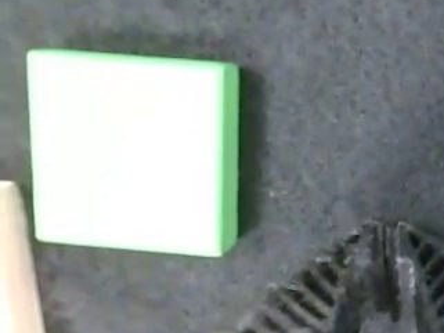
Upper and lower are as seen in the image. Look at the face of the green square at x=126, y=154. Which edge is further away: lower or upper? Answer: The lower edge.
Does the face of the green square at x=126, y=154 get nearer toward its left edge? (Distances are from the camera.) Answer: No.
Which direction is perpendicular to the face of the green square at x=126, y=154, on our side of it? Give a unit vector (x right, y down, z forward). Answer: x=-0.37, y=0.18, z=-0.91
